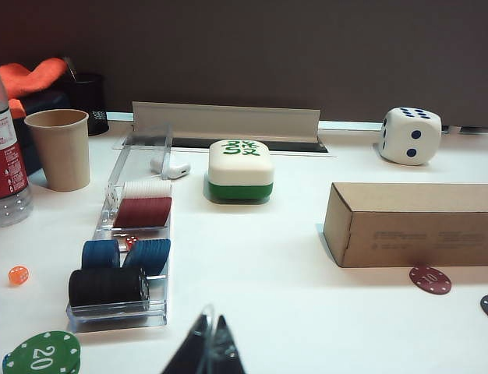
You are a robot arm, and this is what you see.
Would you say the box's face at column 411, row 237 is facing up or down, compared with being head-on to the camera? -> down
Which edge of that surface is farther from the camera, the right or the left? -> the right edge
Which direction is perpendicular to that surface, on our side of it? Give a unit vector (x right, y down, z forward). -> x=0.08, y=0.43, z=-0.90
